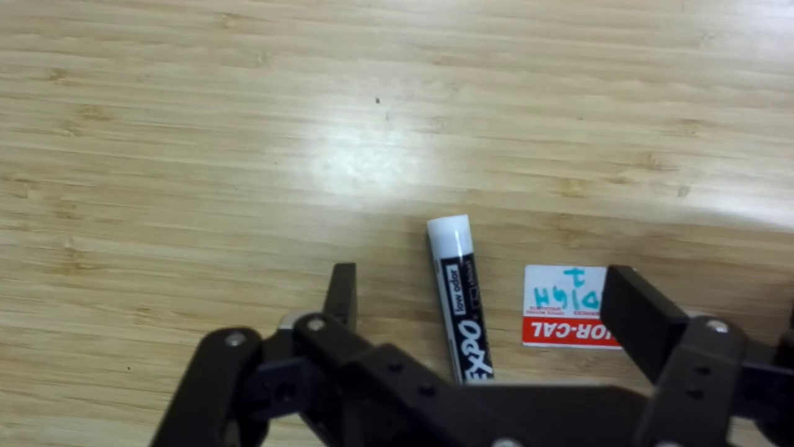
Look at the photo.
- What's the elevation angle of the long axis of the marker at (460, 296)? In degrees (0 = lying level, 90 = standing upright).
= 0°.
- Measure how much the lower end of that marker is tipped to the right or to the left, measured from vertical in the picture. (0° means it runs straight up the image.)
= Right by 9°.
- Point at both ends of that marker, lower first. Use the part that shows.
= (474, 382) and (447, 216)
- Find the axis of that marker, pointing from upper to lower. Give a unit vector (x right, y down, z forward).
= (0.17, 0.99, 0.05)
